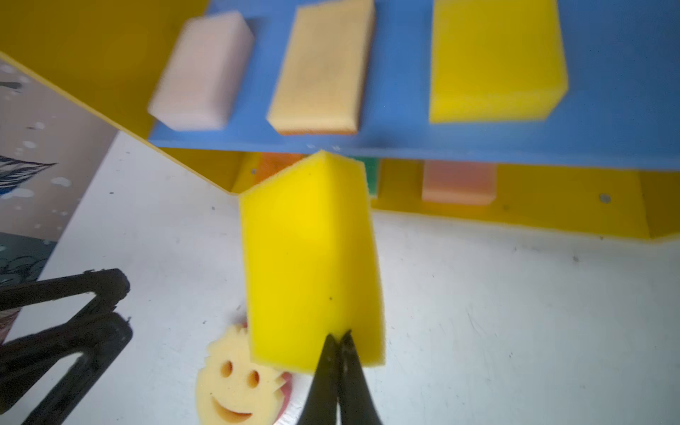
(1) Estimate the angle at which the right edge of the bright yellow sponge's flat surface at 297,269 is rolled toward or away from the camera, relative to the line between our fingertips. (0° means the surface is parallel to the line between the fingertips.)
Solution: 40 degrees toward the camera
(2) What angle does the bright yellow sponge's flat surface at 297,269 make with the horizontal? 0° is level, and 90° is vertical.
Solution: 29 degrees
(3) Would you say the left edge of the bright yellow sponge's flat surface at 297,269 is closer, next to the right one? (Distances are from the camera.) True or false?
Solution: False
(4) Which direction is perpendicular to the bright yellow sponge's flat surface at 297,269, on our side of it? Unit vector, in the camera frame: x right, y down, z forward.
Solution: (-0.63, -0.02, -0.77)
